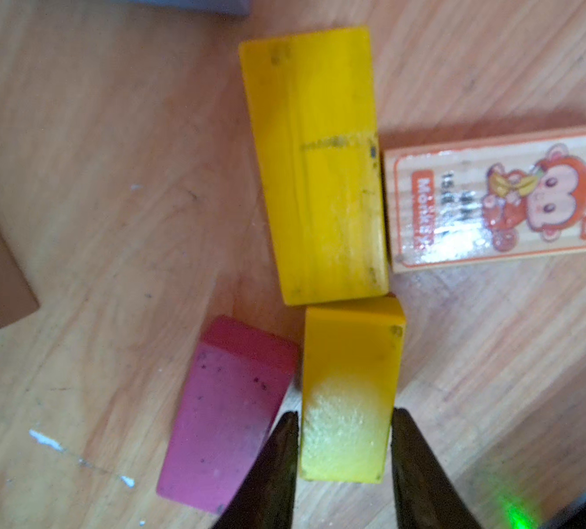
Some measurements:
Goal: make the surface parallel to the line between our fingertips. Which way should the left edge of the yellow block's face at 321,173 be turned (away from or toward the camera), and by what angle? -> turn it away from the camera by 1°
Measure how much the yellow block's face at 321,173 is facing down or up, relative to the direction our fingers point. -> up by 10°
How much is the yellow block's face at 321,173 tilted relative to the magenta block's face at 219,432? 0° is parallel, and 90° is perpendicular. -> 0°
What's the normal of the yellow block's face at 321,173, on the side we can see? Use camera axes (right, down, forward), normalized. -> x=-0.15, y=0.30, z=-0.94
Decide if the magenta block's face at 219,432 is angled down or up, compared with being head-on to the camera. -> down
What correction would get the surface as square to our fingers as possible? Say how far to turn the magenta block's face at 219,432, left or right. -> turn it left by 2°
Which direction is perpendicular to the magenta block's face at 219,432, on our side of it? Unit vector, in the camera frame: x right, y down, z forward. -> x=-0.15, y=0.31, z=-0.94
